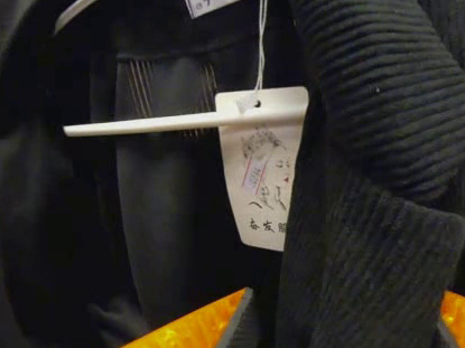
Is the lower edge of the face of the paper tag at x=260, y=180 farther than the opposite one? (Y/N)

Y

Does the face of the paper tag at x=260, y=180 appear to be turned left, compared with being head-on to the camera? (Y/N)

Y

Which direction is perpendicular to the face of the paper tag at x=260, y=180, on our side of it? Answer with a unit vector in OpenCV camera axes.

(-0.46, 0.27, -0.85)

